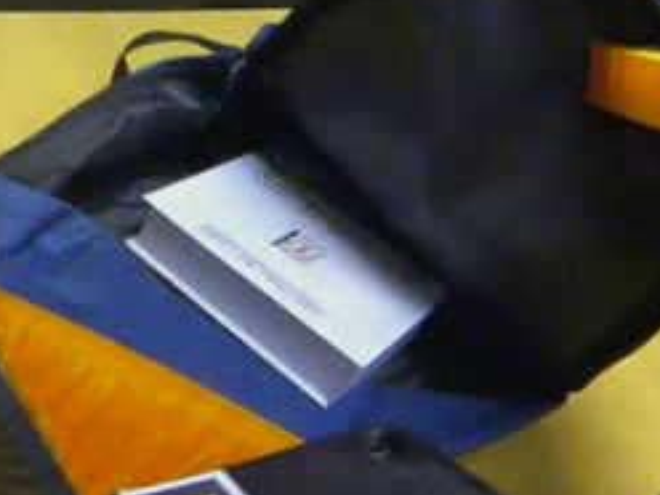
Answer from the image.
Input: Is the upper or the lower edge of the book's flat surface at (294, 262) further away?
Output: upper
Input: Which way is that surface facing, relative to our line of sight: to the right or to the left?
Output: right
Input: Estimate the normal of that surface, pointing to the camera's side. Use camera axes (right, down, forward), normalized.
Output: (0.41, -0.71, -0.58)
